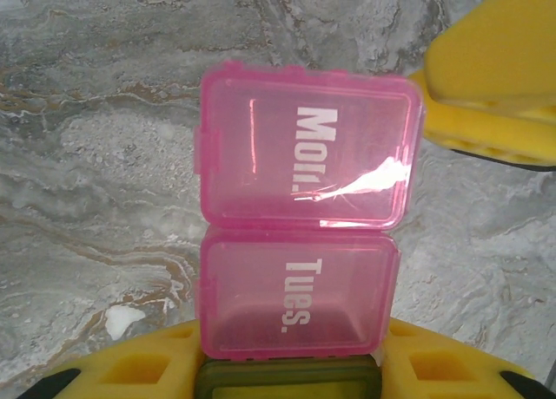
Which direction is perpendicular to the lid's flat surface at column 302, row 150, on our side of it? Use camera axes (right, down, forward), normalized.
[0.11, 0.26, -0.96]
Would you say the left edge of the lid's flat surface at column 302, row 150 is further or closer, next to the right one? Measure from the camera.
closer
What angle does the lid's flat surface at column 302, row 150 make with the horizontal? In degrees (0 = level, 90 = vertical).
33 degrees
